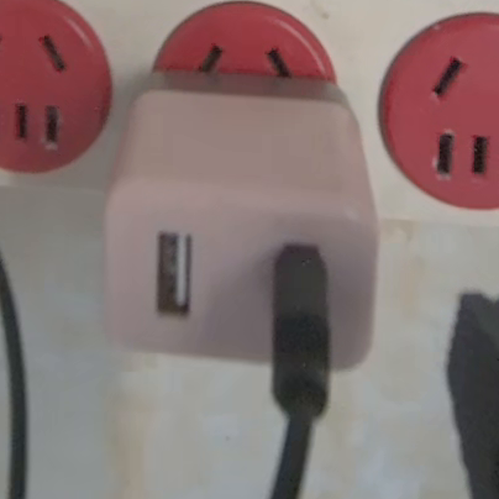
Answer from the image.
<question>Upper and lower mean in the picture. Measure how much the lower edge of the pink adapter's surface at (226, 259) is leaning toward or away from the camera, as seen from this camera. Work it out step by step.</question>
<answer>Normal (right, down, forward): x=0.00, y=0.50, z=-0.86
Result: Away by 31°</answer>
